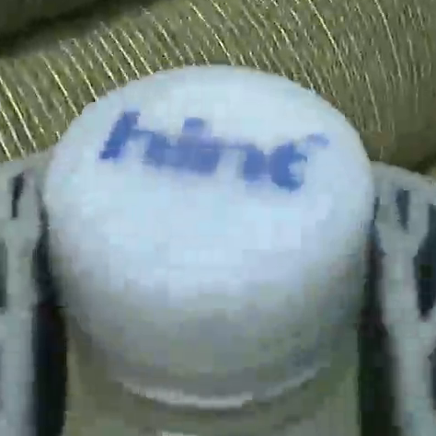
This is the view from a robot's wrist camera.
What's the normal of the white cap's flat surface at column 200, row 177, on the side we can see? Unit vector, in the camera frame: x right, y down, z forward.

[0.01, -0.52, -0.85]

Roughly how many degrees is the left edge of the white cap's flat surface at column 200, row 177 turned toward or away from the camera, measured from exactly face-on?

0 degrees

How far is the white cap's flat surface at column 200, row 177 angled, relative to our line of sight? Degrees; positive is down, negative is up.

-34

